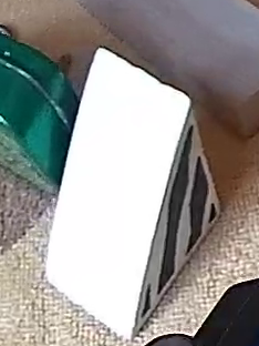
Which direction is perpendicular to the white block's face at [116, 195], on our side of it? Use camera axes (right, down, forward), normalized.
[-0.61, 0.06, -0.79]
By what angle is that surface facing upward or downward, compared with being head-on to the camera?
7 degrees down
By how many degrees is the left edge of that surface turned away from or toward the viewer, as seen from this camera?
39 degrees away
